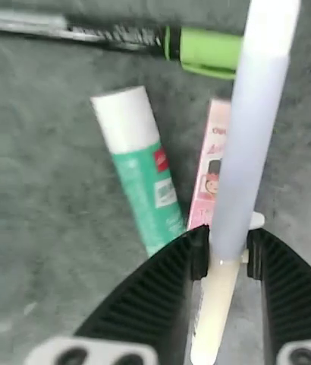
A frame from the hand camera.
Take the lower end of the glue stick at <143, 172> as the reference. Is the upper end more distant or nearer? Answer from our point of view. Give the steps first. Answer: Ends: upper <118, 90>; lower <167, 250>
Axis, lower to upper (right, down, forward): (-0.27, -0.92, -0.28)
Result: nearer
